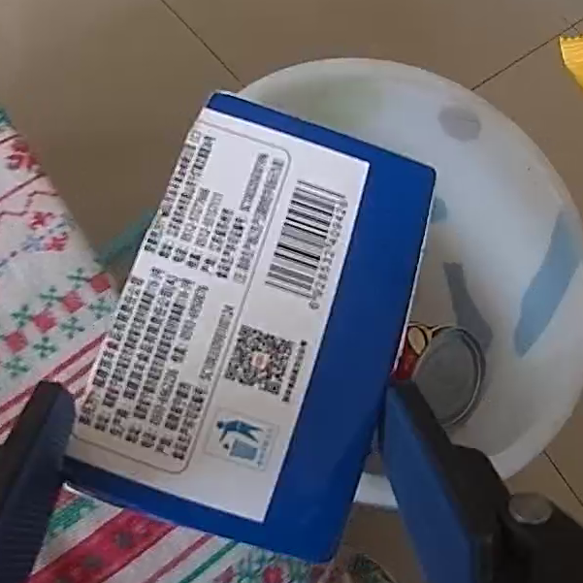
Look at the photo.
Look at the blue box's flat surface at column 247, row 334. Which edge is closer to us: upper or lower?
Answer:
Lower.
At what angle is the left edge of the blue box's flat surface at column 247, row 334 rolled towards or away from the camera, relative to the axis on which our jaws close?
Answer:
4 deg towards.
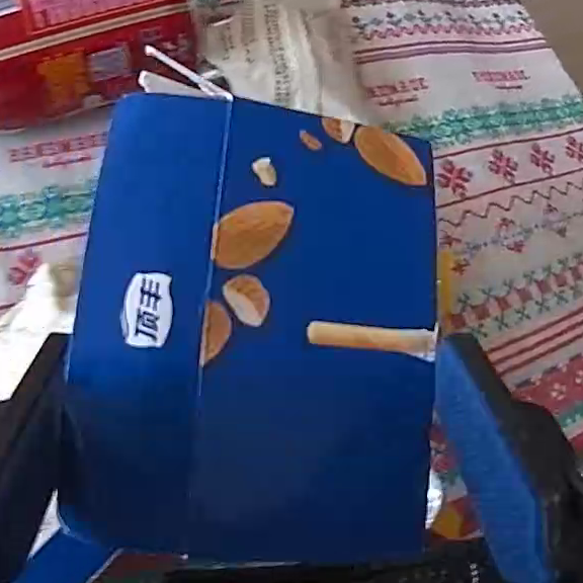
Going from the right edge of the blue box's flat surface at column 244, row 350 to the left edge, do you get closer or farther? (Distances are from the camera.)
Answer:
Closer.
